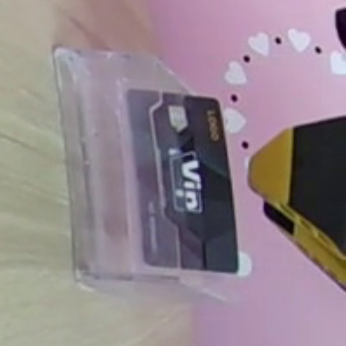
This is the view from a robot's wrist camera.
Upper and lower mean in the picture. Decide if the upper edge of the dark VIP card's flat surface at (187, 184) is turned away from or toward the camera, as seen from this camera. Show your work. Normal (right, down, forward): [0.57, -0.18, -0.80]
Result: Away from the camera
